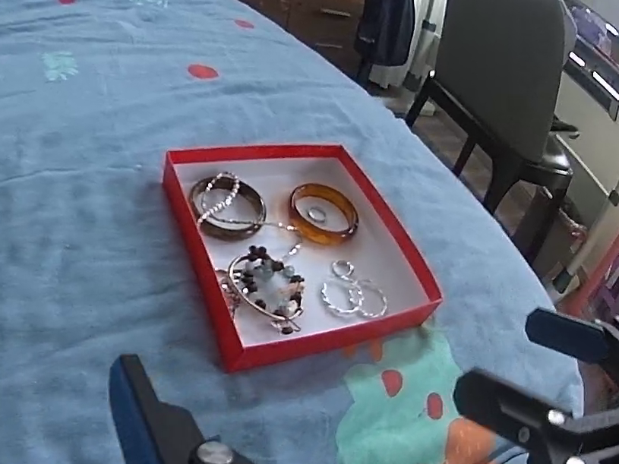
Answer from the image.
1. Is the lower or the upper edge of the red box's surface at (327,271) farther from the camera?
upper
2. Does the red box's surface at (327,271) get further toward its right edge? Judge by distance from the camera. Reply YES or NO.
YES
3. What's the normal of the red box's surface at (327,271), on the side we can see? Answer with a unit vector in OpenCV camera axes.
(0.35, -0.68, -0.64)
